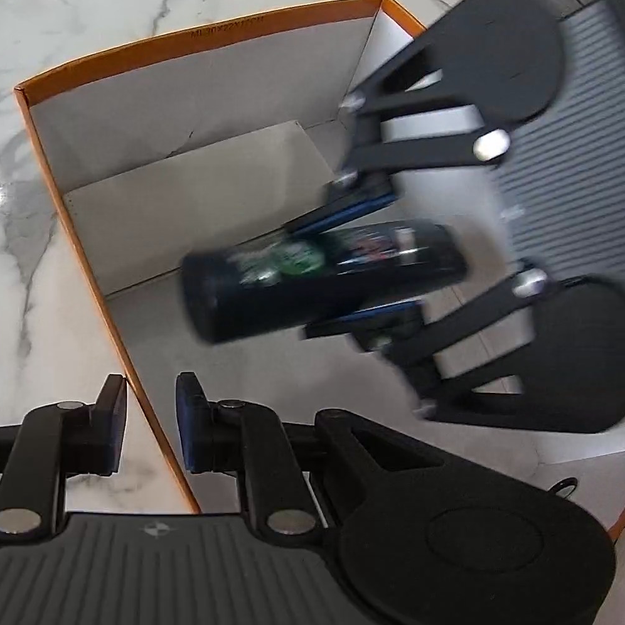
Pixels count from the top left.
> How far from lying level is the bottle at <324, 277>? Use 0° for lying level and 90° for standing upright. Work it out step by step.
Ends: right <462, 244>; left <184, 308>
Axis, left to right (right, down, forward): x=0.91, y=-0.22, z=0.36
Up: x=0.29, y=-0.32, z=-0.90
Result: 0°
